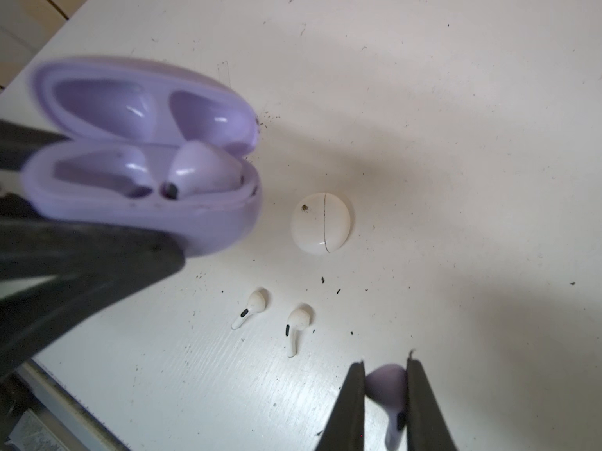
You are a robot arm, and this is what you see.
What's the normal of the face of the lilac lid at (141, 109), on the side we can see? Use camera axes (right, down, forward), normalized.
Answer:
x=0.03, y=0.62, z=-0.79
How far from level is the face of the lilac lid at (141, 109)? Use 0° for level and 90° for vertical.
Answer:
62 degrees.
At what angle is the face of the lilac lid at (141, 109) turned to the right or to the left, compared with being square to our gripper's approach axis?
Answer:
To the right by 15 degrees.
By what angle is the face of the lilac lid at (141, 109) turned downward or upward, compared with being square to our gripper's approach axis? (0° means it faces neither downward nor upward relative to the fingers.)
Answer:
Downward by 13 degrees.
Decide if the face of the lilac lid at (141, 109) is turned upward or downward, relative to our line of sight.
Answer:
Downward.
